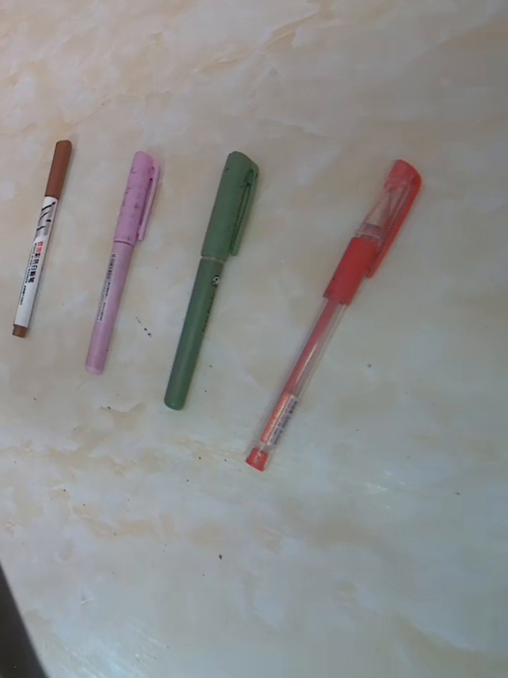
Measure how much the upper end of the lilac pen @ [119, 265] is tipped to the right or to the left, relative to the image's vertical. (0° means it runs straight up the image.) 15° to the right
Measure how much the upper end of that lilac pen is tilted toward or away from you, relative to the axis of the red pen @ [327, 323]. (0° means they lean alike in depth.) 5° away from me
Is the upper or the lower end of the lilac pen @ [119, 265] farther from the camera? the upper end
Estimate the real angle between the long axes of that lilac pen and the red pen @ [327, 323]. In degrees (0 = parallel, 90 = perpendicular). 12°
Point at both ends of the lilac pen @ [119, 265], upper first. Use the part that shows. [149, 153] and [91, 373]
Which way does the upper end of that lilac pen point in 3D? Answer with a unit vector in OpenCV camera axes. [0.24, -0.96, 0.10]
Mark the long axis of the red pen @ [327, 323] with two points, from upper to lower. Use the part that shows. [412, 162] and [251, 466]
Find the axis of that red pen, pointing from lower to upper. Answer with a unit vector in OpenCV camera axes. [0.44, -0.90, 0.05]
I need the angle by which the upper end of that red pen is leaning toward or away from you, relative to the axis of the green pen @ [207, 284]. 1° toward me
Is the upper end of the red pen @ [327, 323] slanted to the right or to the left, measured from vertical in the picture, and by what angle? 28° to the right
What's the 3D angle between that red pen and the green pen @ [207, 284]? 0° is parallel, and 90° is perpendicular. 10°
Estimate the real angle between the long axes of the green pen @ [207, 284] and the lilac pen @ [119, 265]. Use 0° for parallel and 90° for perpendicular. 2°
